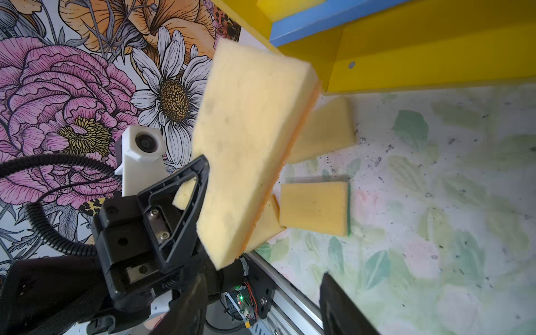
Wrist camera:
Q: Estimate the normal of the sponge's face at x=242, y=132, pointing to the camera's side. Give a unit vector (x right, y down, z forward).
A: x=-0.63, y=-0.02, z=-0.78
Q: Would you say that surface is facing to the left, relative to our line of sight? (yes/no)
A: Yes
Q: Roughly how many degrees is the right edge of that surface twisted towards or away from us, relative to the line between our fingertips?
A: Towards us by 41 degrees
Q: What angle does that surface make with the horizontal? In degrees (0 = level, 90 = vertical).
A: 11 degrees
